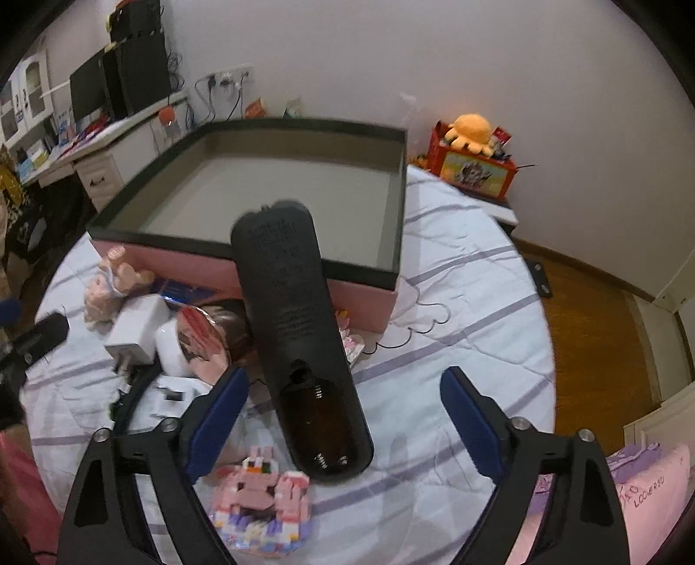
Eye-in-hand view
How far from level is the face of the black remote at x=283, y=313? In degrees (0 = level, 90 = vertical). 29°
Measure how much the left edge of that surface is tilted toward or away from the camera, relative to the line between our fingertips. 0°
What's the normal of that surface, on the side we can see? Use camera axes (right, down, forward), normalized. [0.02, -0.15, -0.99]
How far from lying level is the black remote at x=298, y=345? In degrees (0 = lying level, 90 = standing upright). 27°
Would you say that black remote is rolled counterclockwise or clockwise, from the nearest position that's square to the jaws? counterclockwise
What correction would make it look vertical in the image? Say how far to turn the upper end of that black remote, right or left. turn it 15° right
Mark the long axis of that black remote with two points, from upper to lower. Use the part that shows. x=265, y=204 and x=342, y=481
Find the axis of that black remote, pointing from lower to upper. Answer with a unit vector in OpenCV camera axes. [-0.27, -0.95, 0.14]
